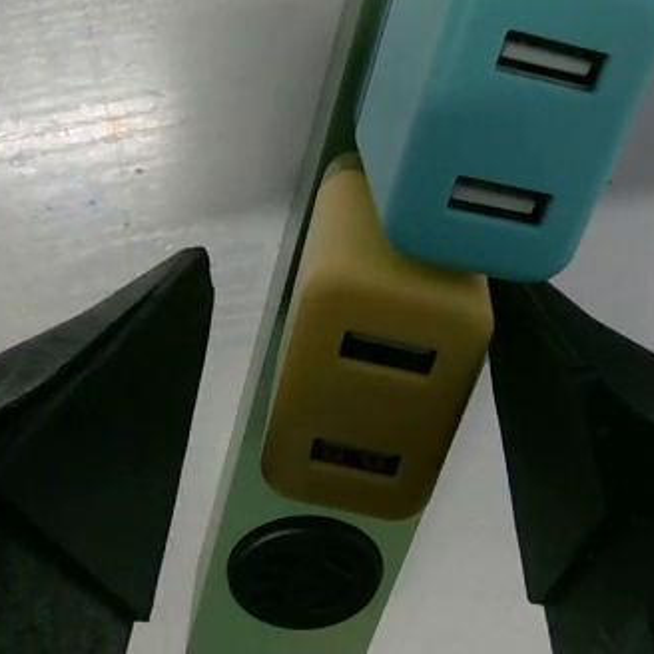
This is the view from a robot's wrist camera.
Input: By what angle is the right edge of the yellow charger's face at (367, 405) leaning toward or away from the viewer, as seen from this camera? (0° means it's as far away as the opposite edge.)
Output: 3 deg toward.
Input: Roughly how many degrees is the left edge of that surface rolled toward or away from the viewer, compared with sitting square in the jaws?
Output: 1 deg away.
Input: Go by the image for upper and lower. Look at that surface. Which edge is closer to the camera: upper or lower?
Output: Upper.
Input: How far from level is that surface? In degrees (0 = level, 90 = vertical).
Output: 6 deg.
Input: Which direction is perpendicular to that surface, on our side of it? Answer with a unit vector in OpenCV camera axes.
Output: x=-0.08, y=0.56, z=-0.83
